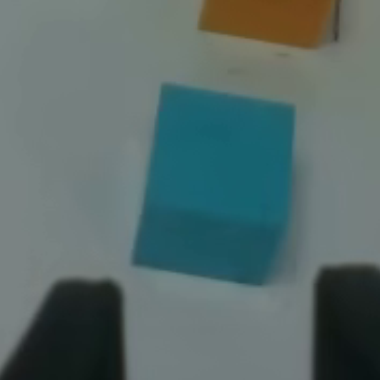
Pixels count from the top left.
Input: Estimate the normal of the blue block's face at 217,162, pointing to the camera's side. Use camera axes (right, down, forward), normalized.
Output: (0.12, -0.41, -0.90)
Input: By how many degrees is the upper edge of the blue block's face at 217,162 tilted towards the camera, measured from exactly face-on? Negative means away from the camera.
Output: -26
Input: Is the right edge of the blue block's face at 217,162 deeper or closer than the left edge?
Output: Deeper
